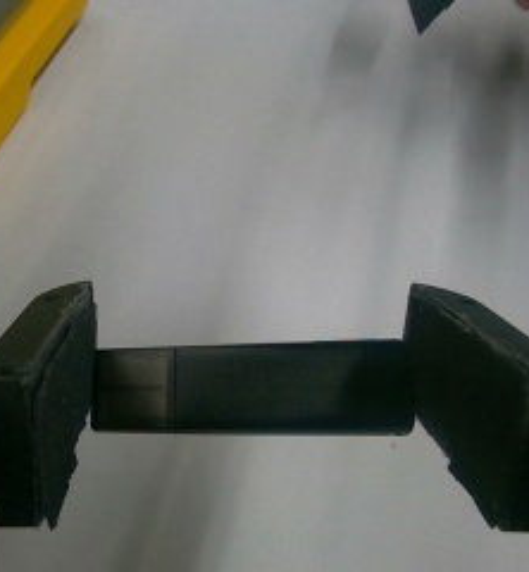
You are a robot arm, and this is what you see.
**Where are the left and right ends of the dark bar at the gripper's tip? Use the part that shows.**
(92, 391) and (412, 390)

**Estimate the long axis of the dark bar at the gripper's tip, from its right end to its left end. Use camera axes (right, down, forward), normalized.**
x=-1.00, y=0.01, z=-0.07

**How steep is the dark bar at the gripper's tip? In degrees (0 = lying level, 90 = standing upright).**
7°.

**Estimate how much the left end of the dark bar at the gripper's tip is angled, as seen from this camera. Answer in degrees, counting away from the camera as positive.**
-2

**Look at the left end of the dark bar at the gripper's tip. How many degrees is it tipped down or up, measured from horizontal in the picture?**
0°.

